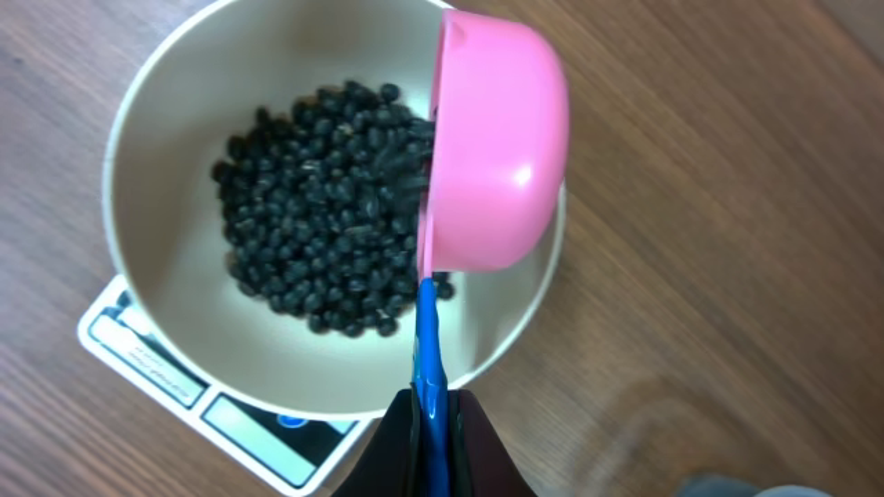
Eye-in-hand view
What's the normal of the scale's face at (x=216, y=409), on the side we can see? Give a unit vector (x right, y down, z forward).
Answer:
(0.09, 0.03, -1.00)
